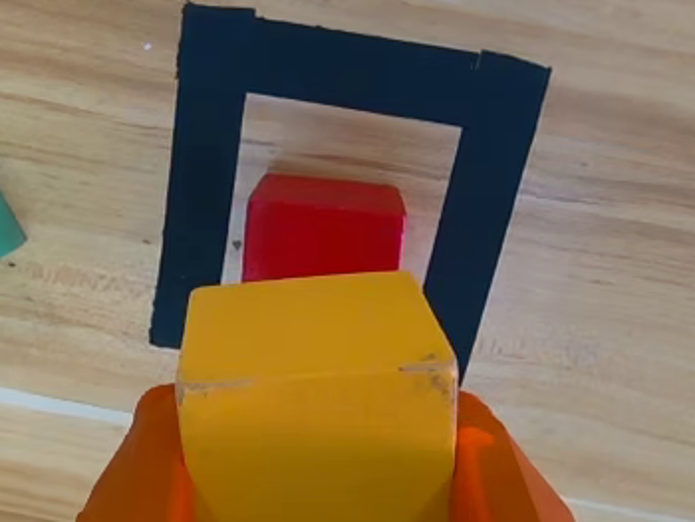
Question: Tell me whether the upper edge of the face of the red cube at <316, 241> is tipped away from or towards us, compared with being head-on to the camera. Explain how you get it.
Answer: Normal (right, down, forward): [-0.03, 0.26, -0.96]
Result: Towards us

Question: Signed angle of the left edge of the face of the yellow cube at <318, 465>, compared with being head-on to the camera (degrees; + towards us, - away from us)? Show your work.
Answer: Normal (right, down, forward): [0.12, 0.30, -0.94]
Result: 6

